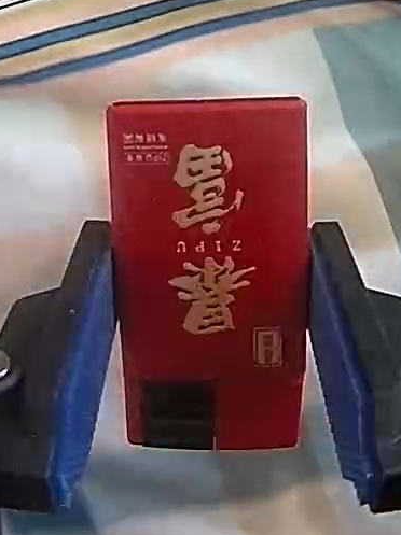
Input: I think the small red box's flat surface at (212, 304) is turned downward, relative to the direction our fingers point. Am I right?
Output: Nope.
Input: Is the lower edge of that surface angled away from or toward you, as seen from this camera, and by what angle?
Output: Away by 26 degrees.
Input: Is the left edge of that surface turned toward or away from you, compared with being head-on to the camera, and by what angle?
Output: Toward by 2 degrees.
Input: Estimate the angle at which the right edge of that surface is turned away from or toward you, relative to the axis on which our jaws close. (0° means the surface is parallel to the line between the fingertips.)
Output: 0 degrees.
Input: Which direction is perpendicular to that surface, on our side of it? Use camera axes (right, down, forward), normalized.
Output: x=0.01, y=0.39, z=-0.92
